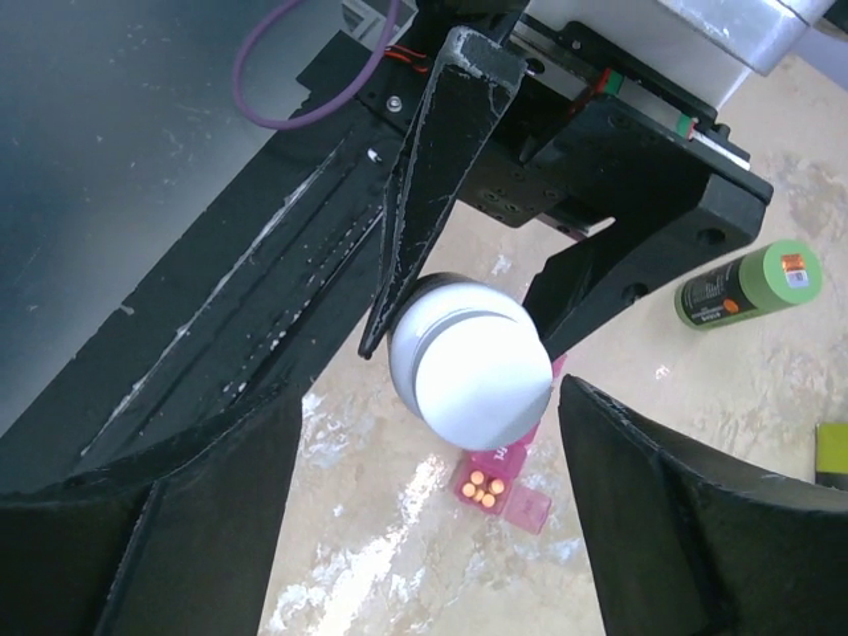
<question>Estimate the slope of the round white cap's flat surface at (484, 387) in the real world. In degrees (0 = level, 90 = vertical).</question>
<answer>20°</answer>
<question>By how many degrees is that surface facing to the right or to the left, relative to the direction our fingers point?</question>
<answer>right by 10°</answer>
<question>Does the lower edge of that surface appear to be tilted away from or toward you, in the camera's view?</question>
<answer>away</answer>
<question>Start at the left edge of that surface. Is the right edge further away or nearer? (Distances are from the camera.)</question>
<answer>further away</answer>
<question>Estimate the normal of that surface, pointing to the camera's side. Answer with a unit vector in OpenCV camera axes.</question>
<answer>x=0.11, y=0.15, z=-0.98</answer>
